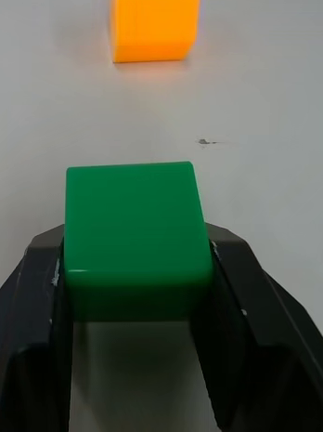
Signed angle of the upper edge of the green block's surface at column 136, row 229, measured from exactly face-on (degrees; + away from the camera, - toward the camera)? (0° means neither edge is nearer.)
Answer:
31
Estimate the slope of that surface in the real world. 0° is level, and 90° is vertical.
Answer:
2°
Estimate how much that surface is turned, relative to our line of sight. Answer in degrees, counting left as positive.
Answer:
-3
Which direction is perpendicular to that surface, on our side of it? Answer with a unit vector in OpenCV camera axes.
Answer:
[0.10, -0.54, -0.84]
